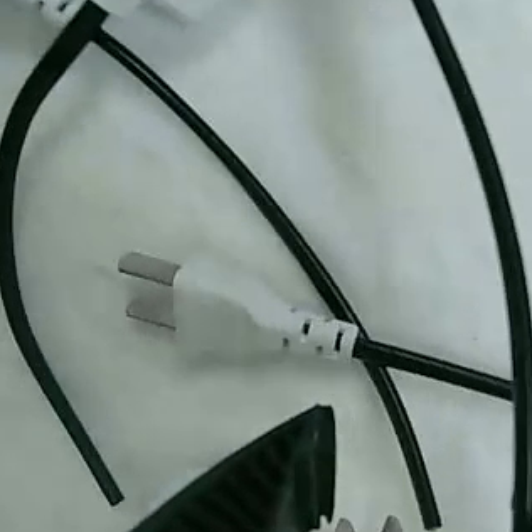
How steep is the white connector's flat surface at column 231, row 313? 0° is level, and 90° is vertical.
0°
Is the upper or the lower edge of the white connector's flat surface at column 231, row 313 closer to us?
upper
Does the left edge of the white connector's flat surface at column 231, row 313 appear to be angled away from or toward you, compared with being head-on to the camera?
away
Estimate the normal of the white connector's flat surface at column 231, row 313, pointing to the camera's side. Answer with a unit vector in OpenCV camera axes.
(-0.30, 0.15, -0.94)
